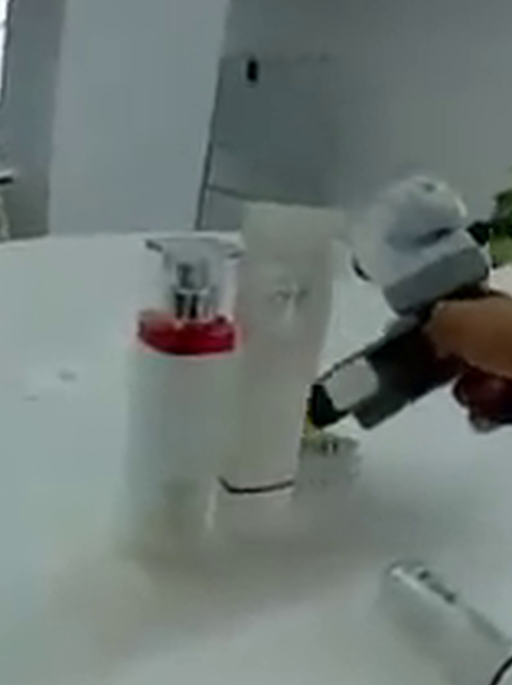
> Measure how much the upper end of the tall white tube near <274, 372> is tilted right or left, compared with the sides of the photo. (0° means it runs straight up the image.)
10° right
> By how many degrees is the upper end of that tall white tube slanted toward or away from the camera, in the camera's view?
23° toward
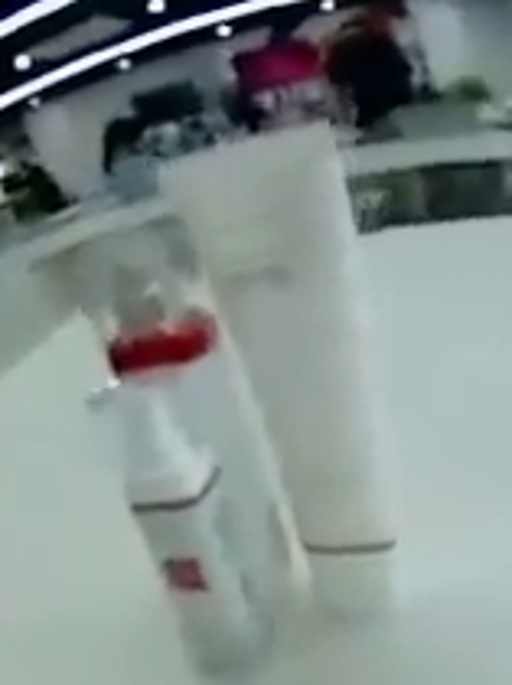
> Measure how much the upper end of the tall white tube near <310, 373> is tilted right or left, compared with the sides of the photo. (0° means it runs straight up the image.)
14° left
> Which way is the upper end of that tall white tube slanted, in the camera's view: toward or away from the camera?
toward
